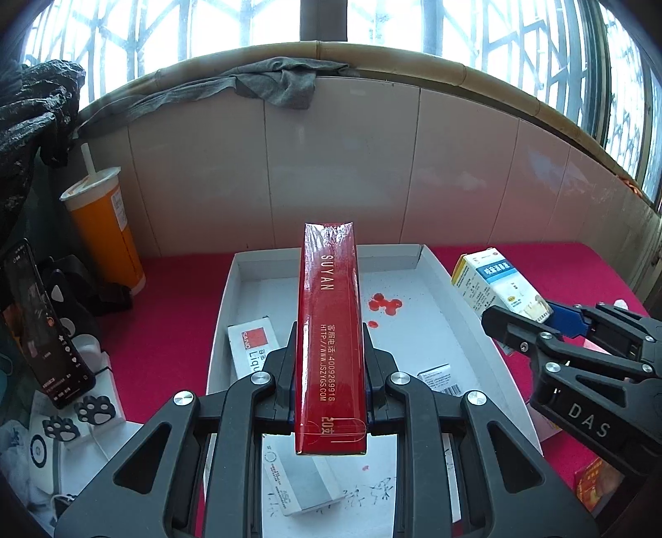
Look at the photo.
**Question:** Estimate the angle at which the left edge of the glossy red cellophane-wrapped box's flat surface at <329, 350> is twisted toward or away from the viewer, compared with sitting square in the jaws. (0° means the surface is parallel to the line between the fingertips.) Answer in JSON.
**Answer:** {"direction": "toward", "degrees": 5}

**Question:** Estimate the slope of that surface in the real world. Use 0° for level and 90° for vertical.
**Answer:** 19°

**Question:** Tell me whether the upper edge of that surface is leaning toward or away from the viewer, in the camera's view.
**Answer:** Away

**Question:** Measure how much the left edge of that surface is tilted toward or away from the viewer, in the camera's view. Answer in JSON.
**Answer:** {"direction": "toward", "degrees": 6}

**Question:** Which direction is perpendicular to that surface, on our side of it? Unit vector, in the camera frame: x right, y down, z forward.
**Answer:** x=0.11, y=-0.53, z=-0.84

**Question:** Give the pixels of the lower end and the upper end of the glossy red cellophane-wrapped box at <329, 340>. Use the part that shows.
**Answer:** <330, 455> and <327, 222>

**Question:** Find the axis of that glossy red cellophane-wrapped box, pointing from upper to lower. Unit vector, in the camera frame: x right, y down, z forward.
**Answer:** x=0.02, y=0.85, z=-0.53

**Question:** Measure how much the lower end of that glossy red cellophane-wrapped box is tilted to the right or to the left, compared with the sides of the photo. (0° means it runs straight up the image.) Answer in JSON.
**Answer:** {"direction": "right", "degrees": 1}

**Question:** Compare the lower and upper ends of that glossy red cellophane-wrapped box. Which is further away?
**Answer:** Upper

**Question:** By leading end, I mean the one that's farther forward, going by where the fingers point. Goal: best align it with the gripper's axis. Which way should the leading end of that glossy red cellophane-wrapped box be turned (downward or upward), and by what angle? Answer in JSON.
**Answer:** {"turn": "down", "degrees": 43}

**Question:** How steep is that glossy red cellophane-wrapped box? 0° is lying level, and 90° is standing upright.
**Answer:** 19°

